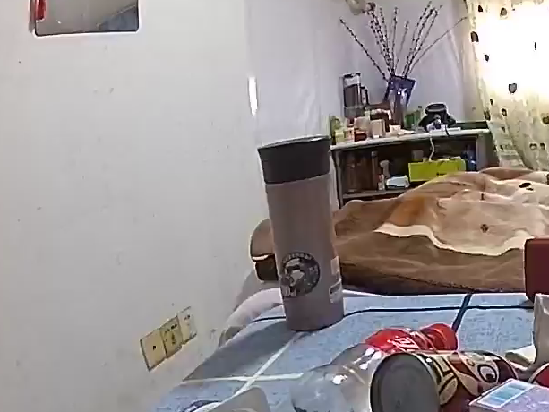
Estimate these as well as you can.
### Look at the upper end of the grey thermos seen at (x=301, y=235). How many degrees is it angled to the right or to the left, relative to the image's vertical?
6 degrees to the left

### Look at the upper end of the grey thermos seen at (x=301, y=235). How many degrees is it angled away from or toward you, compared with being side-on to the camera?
10 degrees toward me

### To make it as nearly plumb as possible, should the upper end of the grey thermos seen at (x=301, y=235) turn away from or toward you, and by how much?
turn it 1 degree away from me

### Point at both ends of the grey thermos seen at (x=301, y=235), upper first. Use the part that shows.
(x=294, y=139) and (x=313, y=331)

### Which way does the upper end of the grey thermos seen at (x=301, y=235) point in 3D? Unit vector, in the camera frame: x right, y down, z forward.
x=-0.14, y=-0.99, z=-0.10

